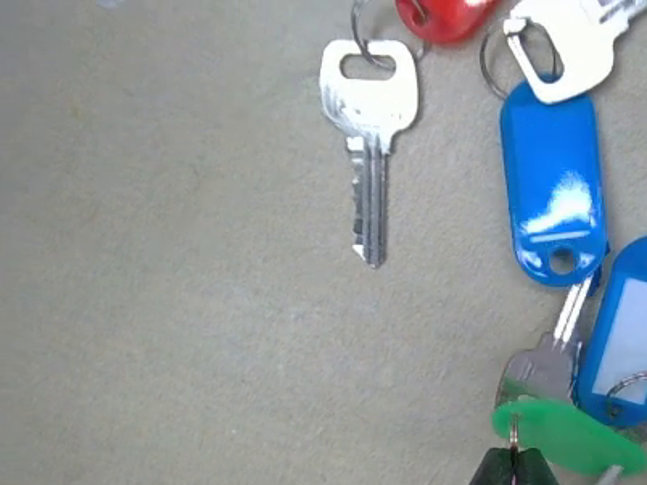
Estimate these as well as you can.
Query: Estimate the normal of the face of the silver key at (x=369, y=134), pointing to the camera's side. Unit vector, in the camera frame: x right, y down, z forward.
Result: (-0.45, 0.11, -0.89)
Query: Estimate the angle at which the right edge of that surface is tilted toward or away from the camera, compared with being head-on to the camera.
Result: Toward the camera by 23 degrees
